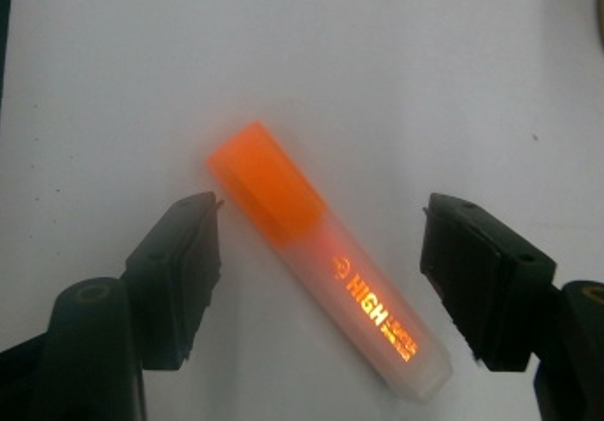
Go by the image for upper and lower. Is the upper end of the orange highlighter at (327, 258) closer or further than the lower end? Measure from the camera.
closer
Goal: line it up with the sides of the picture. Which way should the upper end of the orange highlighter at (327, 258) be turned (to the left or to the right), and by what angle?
turn it right by 39°
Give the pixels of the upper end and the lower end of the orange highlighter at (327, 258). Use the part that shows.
(230, 140) and (436, 392)
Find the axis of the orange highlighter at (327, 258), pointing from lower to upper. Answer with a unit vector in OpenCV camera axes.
(-0.62, -0.77, -0.14)
